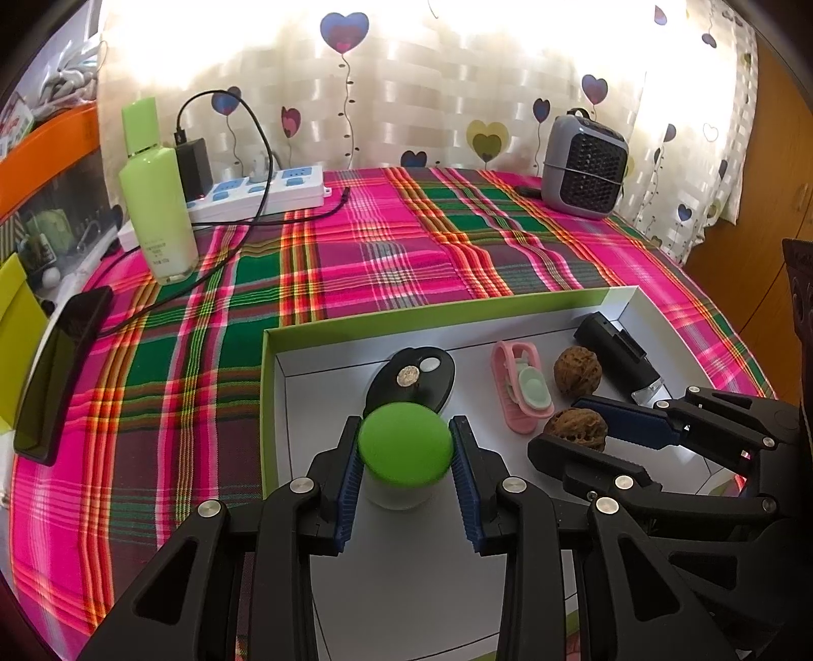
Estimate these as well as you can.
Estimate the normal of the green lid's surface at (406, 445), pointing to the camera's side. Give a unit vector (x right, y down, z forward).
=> (0.13, -0.69, -0.71)
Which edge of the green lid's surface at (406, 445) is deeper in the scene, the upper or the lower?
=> Upper
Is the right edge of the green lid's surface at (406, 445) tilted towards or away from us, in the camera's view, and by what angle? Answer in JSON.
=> {"direction": "away", "degrees": 8}
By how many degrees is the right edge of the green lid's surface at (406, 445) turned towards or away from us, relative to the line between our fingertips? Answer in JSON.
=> {"direction": "away", "degrees": 7}
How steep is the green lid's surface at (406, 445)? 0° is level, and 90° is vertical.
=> 4°
